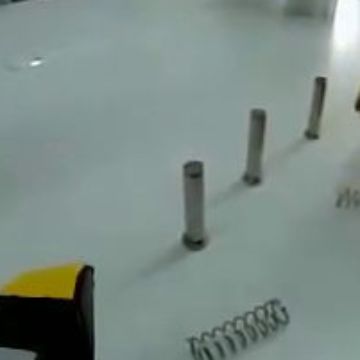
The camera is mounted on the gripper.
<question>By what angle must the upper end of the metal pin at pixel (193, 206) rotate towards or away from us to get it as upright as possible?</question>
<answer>Turn it away from us by 2 deg</answer>
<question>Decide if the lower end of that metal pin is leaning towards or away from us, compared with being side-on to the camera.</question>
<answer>Away from us</answer>
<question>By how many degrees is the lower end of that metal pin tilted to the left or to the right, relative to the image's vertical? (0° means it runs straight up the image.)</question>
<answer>To the right by 1 deg</answer>
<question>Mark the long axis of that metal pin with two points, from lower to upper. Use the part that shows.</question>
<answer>(195, 249) and (193, 162)</answer>
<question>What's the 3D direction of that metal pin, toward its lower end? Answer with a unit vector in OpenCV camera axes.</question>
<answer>[0.02, 0.79, 0.62]</answer>
